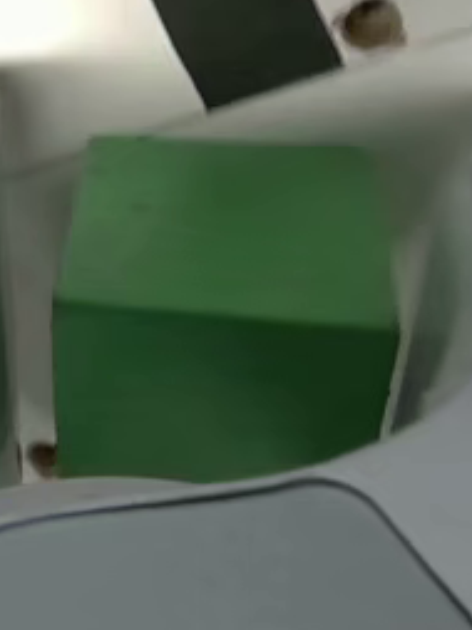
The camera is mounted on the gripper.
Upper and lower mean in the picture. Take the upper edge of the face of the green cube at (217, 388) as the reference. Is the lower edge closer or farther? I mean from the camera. farther
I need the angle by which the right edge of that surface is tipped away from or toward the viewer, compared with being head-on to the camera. 7° toward the viewer
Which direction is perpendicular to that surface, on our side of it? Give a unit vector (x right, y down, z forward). x=-0.08, y=0.55, z=-0.83
